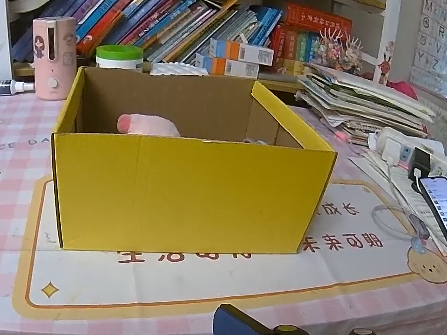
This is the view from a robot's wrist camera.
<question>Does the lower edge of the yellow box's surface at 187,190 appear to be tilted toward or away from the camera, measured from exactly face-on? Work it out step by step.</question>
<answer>Normal (right, down, forward): (0.24, 0.52, -0.82)
Result: Away from the camera</answer>
